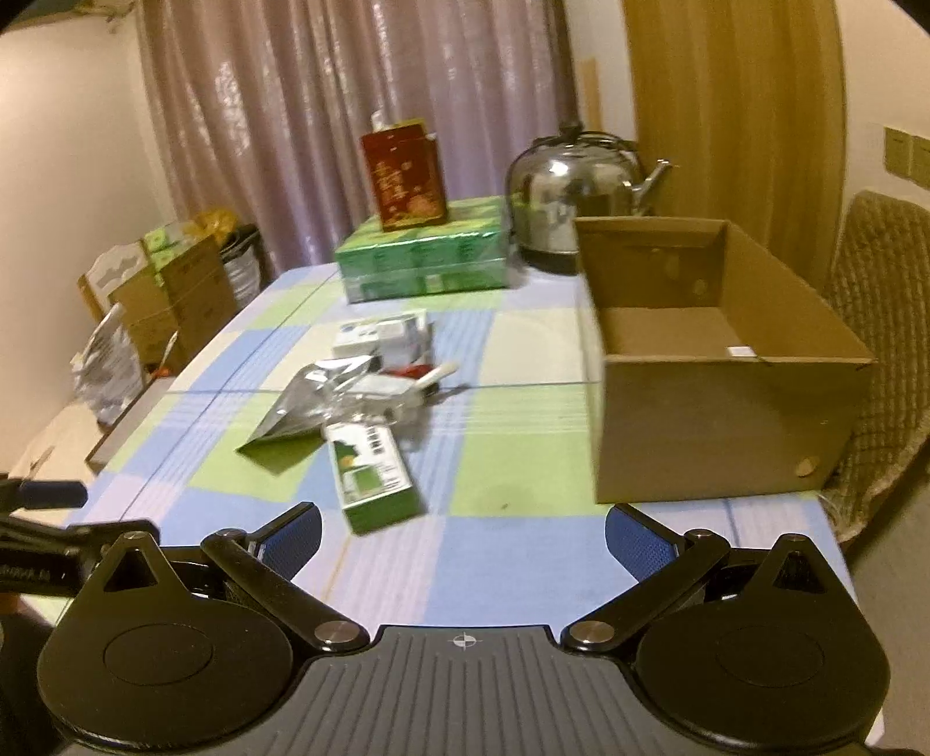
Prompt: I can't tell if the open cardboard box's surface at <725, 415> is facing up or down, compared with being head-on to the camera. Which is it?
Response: Down.

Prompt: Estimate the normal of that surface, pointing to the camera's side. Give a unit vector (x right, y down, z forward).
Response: [-0.16, 0.57, -0.80]

